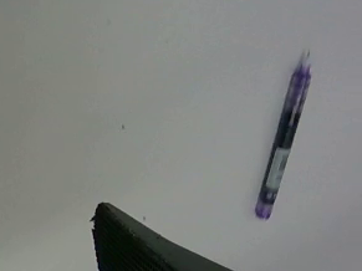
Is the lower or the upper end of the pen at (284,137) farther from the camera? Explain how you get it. Ends: upper (308,51); lower (261,218)
Axis, lower to upper (right, down, forward): x=0.14, y=-0.91, z=-0.39
Result: The lower end.
